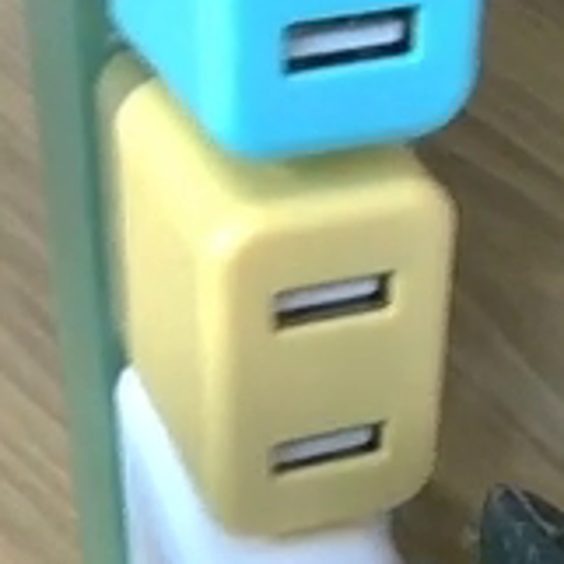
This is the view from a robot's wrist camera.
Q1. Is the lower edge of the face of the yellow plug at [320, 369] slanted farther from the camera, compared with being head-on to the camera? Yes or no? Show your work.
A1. Normal (right, down, forward): [0.27, 0.47, -0.84]
Result: yes

